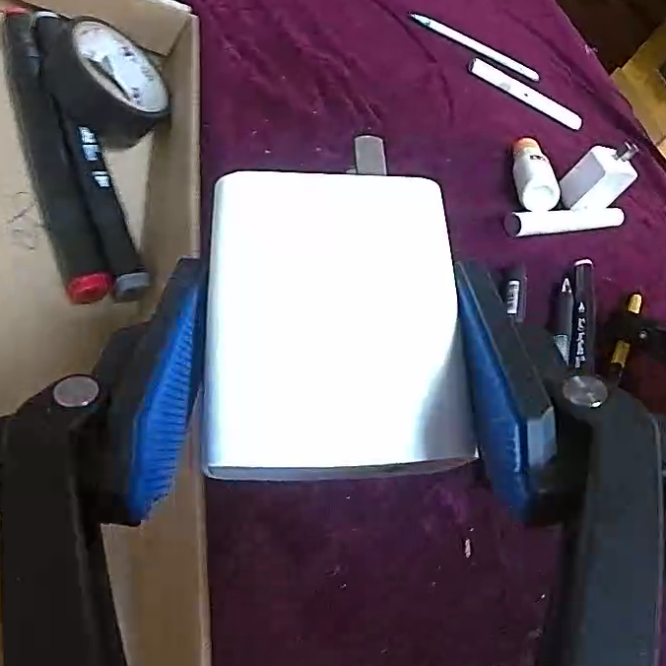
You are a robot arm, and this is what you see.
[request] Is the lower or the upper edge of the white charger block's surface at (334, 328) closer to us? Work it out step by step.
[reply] Normal (right, down, forward): (0.15, -0.33, -0.93)
Result: lower
